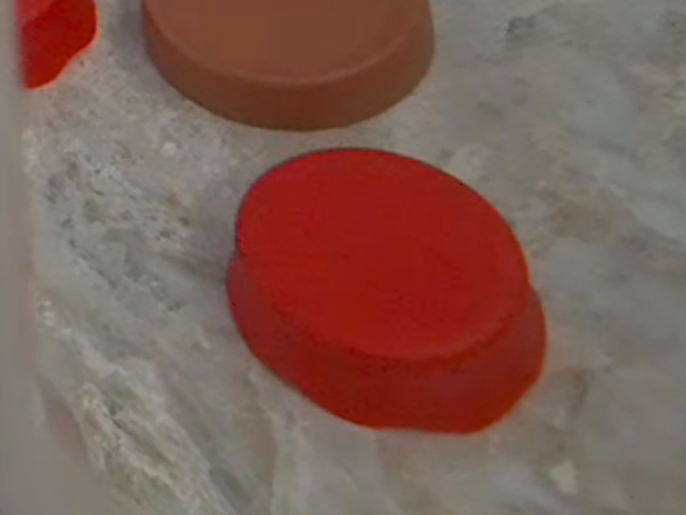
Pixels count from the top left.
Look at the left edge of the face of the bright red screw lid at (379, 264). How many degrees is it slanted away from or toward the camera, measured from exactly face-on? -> 2 degrees toward.
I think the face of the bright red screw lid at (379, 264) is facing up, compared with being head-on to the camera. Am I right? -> Yes.
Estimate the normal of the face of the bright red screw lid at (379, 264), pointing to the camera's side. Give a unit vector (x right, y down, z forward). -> [0.02, -0.51, -0.86]
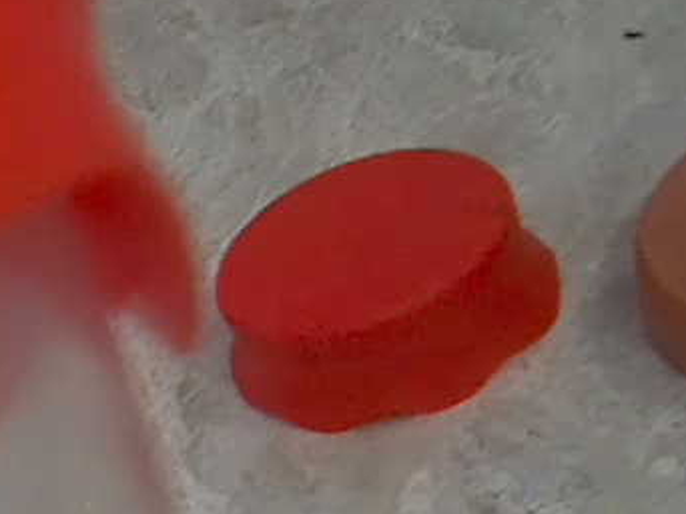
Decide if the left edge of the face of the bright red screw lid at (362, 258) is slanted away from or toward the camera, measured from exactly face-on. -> Away.
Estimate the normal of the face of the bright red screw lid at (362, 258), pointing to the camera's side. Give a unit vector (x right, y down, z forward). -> [-0.33, -0.69, -0.65]
